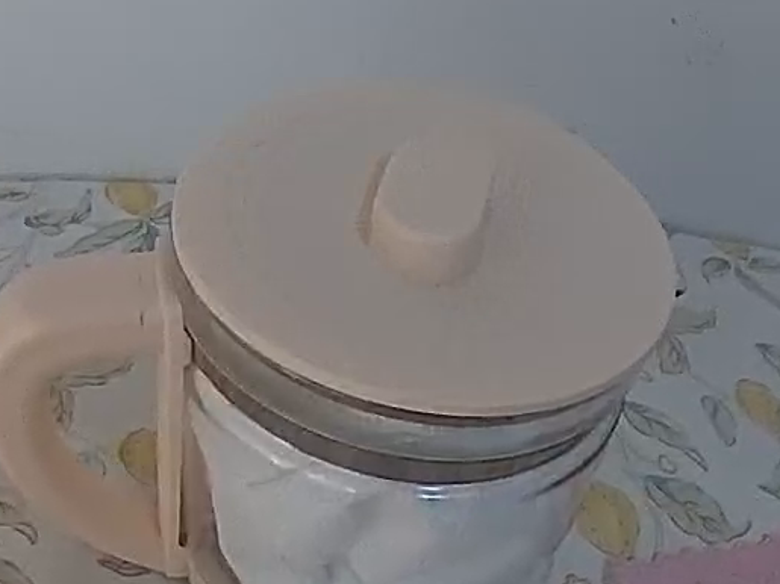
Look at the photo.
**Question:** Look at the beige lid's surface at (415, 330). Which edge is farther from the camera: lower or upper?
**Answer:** upper

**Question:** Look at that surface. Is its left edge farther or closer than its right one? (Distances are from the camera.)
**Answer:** closer

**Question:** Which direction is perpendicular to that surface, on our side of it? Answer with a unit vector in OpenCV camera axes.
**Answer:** x=0.14, y=-0.72, z=-0.68

